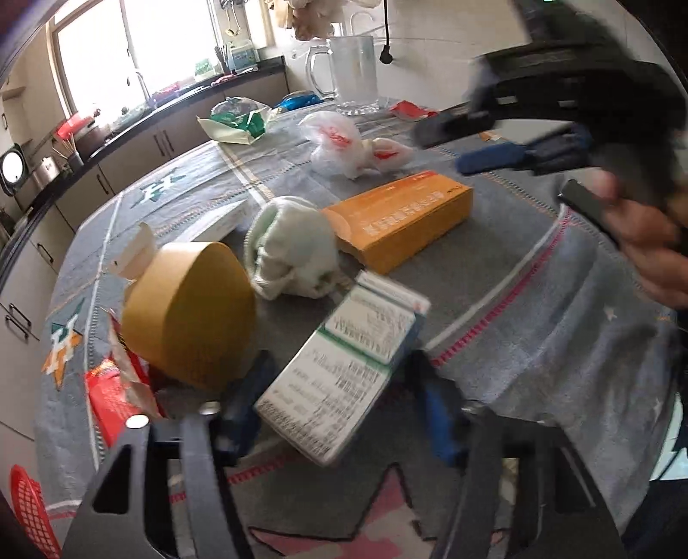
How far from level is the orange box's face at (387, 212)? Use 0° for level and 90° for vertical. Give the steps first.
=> Normal (right, down, forward): x=-0.13, y=-0.63, z=-0.77
Up: x=-0.10, y=-0.63, z=-0.77
Result: 2°.
